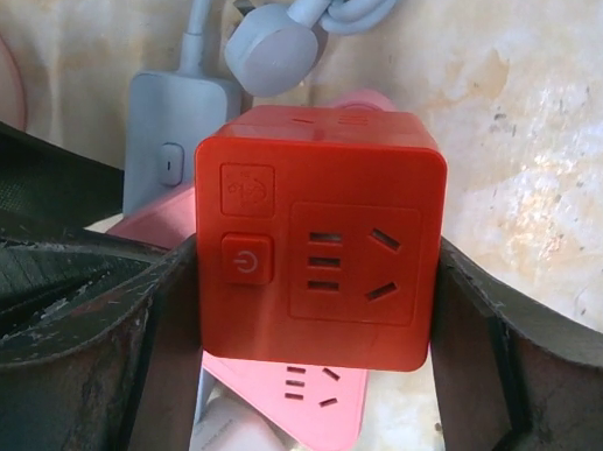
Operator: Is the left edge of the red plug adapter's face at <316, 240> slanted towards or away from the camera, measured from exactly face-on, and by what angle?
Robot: 5 degrees away from the camera
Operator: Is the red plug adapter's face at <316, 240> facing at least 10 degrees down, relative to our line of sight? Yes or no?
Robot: yes
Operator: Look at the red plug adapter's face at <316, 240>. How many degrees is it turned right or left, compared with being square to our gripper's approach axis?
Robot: 4 degrees left
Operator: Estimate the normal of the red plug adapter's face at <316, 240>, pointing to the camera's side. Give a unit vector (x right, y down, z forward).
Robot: x=-0.11, y=0.34, z=-0.93
